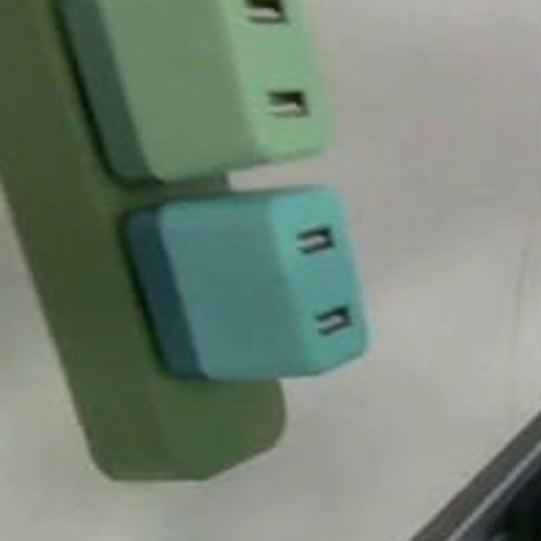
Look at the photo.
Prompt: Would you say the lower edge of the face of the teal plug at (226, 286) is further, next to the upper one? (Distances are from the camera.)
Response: yes

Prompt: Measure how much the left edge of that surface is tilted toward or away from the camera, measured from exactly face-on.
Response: away from the camera by 40 degrees

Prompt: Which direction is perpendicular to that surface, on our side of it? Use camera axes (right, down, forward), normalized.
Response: x=-0.60, y=0.22, z=-0.77

